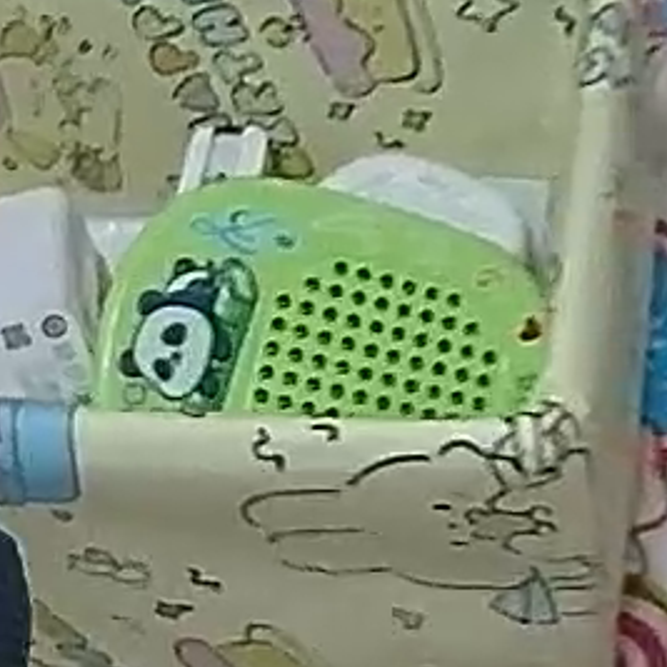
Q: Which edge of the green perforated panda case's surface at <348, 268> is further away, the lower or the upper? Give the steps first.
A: Normal (right, down, forward): [0.20, -0.11, -0.97]
Result: Upper.
